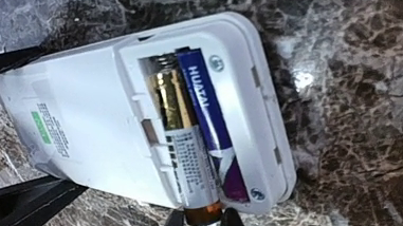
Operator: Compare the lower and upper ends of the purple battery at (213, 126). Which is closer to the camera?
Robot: Upper.
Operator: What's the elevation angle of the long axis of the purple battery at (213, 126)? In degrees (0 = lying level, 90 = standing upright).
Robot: 1 degree.
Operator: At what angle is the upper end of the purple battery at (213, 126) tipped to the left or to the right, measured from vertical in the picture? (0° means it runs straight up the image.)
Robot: 19 degrees left.
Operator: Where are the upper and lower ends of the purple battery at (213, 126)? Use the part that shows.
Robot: (187, 48) and (239, 204)
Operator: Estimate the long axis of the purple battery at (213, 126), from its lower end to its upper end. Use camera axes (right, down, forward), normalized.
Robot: (-0.30, -0.90, -0.31)
